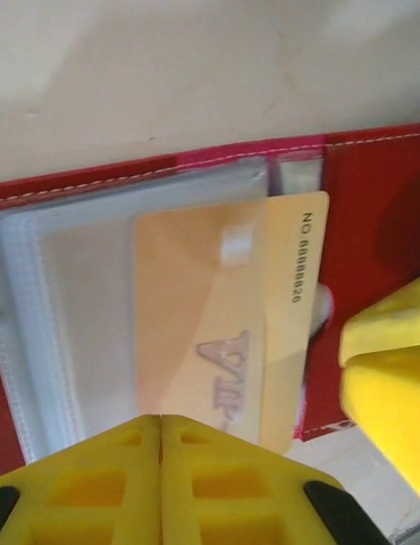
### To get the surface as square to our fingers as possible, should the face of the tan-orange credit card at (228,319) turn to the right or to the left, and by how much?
turn it 26° left

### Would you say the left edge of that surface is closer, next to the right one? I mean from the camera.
yes

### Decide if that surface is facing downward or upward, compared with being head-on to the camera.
down

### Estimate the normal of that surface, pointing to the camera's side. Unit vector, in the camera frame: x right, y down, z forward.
(0.52, 0.36, -0.77)

